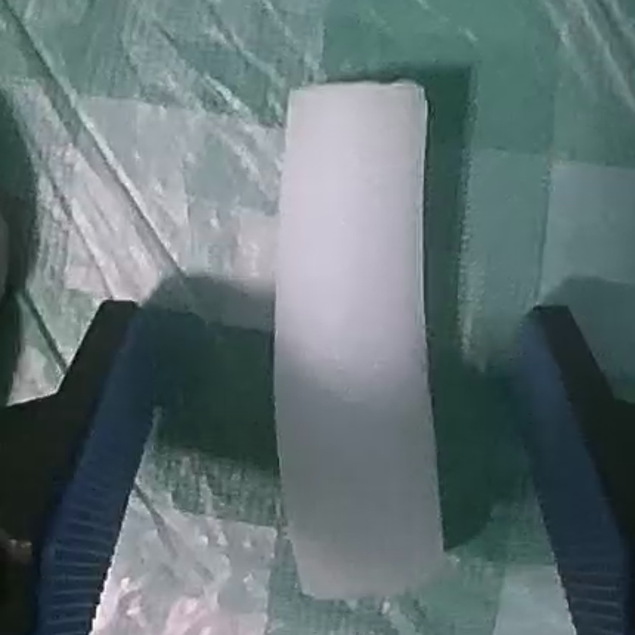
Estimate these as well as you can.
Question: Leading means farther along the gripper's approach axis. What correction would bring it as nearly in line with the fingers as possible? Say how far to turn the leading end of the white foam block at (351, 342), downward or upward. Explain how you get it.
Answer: Ends: upper (342, 83); lower (359, 598)
Axis, lower to upper (right, down, forward): (-0.03, -0.99, -0.10)
Fingers: (0.01, -0.48, 0.88)
Result: Turn it 67 deg down

